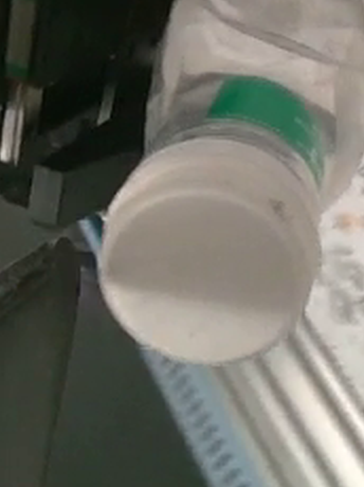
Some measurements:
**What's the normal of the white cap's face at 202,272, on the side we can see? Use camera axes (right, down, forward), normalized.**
(-0.16, 0.42, -0.89)

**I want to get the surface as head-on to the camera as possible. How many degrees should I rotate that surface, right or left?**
Turn it 9 deg right

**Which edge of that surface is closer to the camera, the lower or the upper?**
Upper

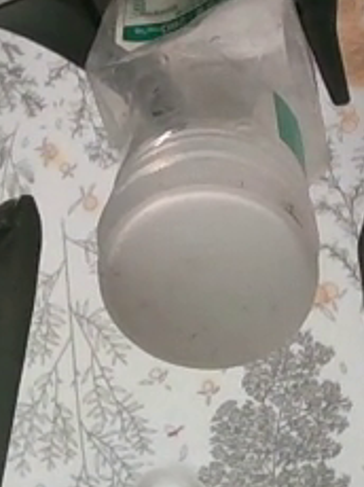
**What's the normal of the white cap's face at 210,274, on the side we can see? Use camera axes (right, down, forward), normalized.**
(0.02, 0.50, -0.87)

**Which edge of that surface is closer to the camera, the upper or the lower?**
Upper

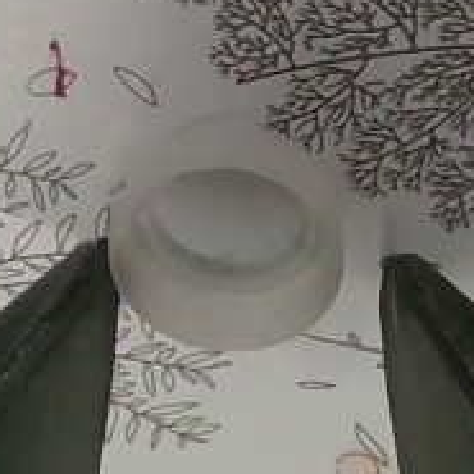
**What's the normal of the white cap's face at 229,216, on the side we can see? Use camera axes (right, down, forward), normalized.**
(-0.09, 0.54, -0.84)

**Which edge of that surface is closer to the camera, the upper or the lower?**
Upper

